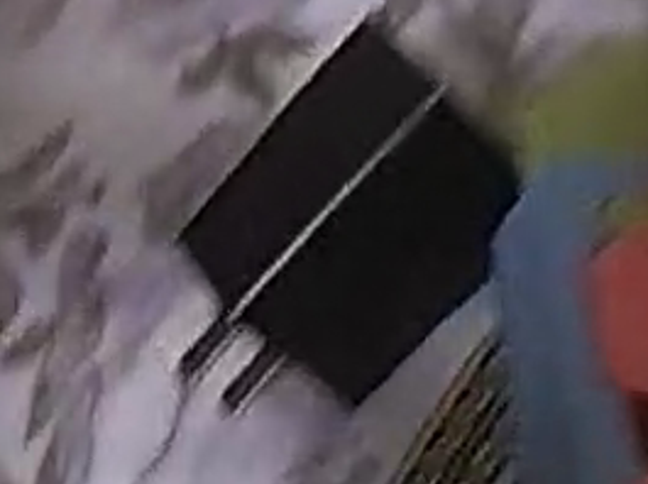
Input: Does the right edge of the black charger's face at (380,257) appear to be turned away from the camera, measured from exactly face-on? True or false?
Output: true
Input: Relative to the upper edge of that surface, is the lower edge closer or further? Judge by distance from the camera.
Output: further
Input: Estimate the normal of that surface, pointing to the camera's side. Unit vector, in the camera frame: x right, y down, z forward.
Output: [0.38, 0.55, -0.75]
